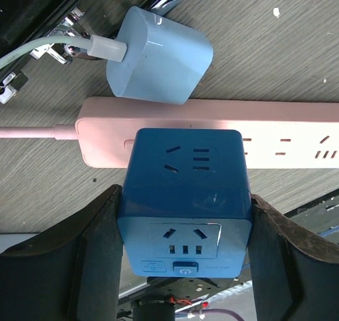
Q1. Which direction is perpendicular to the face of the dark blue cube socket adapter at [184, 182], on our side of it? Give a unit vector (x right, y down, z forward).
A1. (-0.06, -0.69, -0.72)

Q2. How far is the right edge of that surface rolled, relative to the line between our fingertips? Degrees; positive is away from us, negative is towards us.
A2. 0

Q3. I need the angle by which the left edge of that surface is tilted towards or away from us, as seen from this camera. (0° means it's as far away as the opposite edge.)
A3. away from us by 1 degree

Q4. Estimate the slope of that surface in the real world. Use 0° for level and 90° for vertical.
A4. 88 degrees

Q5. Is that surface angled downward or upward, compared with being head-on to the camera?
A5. upward

